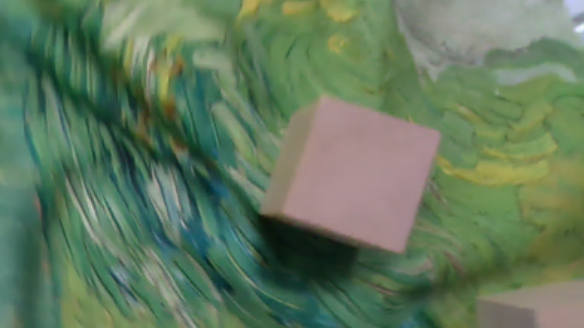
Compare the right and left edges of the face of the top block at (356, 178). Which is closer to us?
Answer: Left
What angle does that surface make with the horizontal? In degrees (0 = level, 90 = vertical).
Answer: 0 degrees
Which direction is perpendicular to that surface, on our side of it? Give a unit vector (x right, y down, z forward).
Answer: x=0.22, y=-0.08, z=-0.97
